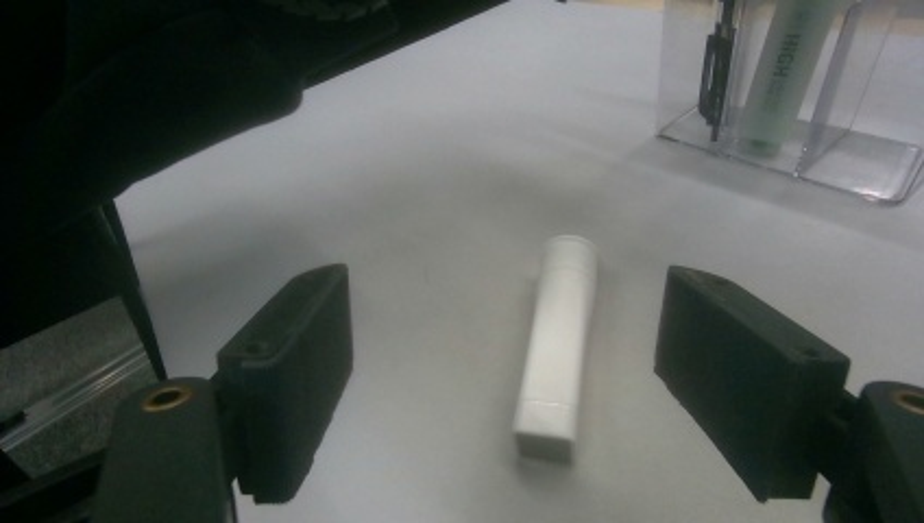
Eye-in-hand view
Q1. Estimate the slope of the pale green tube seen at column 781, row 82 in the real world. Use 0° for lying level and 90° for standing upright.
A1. 85°

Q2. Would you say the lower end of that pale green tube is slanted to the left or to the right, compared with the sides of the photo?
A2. left

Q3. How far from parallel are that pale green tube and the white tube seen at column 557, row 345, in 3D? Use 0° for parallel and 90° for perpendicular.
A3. 87°

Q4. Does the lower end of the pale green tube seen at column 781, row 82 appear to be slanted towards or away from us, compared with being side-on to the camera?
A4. away

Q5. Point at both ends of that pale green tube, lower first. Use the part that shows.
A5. column 755, row 154 and column 811, row 0

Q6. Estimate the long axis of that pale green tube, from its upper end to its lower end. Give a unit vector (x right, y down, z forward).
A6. [0.15, 0.68, 0.72]

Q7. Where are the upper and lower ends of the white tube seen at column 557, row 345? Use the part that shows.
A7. column 572, row 237 and column 541, row 460

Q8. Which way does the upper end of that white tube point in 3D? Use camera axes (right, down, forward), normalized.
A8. [0.25, -0.69, 0.68]

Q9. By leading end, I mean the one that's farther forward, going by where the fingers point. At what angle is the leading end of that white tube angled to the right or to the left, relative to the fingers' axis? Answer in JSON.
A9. {"direction": "right", "degrees": 16}

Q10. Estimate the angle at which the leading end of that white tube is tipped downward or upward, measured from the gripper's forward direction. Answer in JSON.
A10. {"direction": "up", "degrees": 28}

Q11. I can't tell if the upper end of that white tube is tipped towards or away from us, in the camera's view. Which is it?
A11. away

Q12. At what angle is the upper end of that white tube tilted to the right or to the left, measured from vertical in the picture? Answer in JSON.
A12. {"direction": "right", "degrees": 8}

